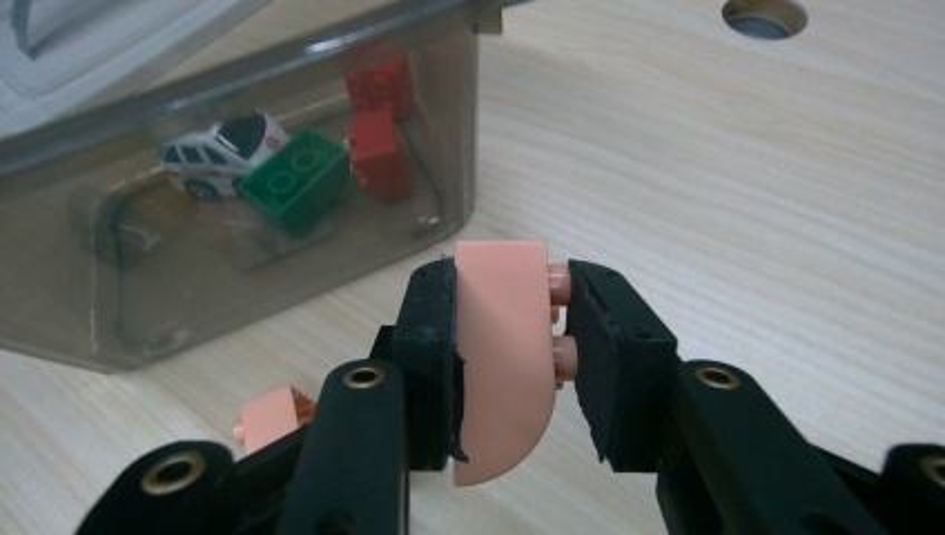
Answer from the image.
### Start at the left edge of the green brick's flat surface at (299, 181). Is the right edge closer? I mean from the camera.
No.

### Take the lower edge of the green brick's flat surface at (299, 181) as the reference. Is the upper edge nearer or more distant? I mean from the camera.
Nearer.

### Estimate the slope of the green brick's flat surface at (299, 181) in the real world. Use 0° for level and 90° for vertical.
85 degrees.

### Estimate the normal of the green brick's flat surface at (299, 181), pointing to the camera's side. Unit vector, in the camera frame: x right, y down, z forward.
x=0.44, y=0.80, z=-0.40

